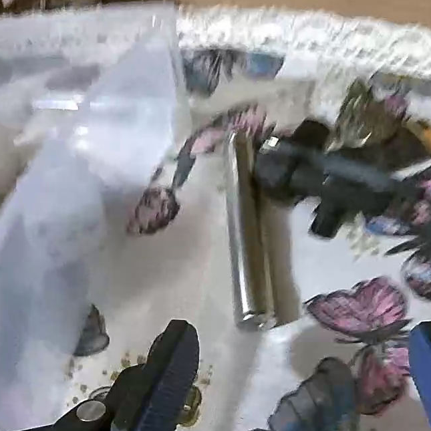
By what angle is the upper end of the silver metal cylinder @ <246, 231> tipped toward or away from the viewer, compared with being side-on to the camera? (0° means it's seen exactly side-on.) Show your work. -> Ends: upper <236, 132>; lower <258, 329>
Axis, lower to upper (right, down, forward): [-0.05, -0.80, 0.60]
Result: 37 degrees away from the viewer
